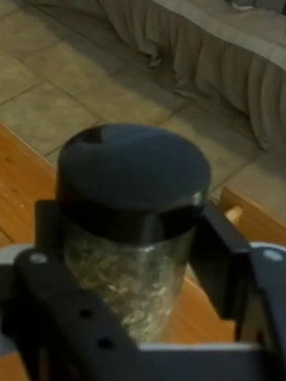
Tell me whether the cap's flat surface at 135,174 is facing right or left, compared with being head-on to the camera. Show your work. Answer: Normal (right, down, forward): x=0.14, y=-0.75, z=-0.65
Result: right
